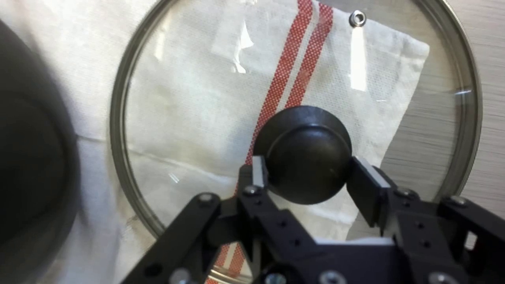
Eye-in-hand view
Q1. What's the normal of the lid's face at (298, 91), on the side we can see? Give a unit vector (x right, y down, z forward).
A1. (0.00, 0.25, -0.97)

